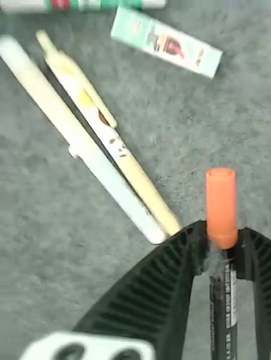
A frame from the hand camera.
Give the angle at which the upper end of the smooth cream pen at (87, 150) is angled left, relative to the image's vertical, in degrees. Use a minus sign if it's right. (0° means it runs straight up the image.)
38

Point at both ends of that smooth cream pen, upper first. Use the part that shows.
(0, 37) and (160, 242)

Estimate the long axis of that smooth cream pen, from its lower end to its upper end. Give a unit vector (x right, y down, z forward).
[-0.58, -0.80, -0.12]

